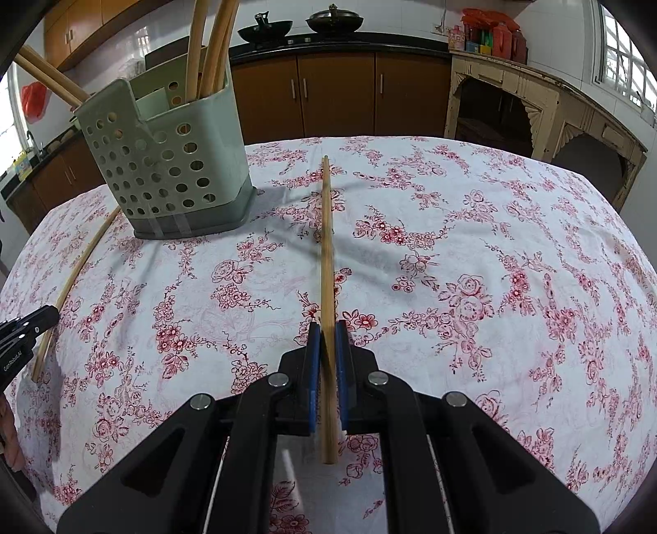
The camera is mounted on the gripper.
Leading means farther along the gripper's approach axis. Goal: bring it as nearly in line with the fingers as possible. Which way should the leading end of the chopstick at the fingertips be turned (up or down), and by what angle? Turn it down by 34 degrees
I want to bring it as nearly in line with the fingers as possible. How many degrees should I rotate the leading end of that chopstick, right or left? Turn it right by 1 degree
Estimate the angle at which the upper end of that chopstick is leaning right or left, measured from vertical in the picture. Left by 1 degree
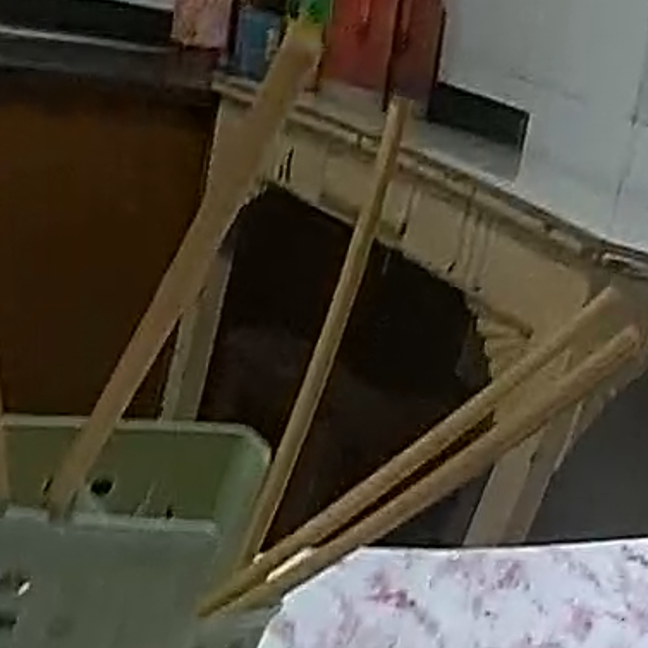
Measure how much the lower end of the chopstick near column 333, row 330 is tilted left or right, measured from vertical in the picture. Left by 19 degrees
